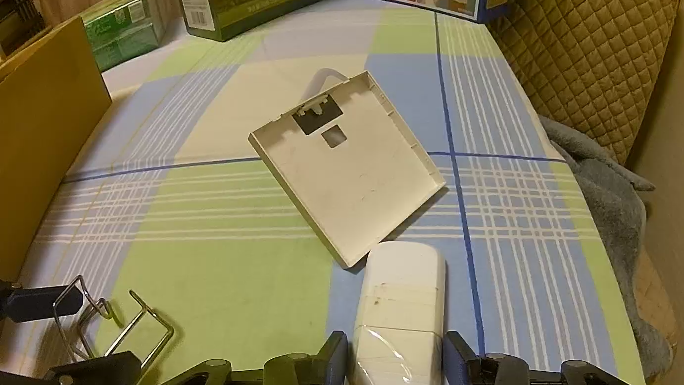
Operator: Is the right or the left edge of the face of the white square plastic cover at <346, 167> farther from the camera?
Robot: right
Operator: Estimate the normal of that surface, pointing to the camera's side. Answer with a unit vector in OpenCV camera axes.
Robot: [0.37, -0.28, -0.89]
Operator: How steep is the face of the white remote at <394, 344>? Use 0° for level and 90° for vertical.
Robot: 2°
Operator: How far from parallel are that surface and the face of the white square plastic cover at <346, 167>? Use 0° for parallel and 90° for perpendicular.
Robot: 37°
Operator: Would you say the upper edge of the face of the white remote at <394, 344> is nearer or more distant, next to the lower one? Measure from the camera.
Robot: more distant
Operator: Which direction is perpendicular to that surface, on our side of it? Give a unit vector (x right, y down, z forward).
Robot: [-0.10, -0.67, -0.73]
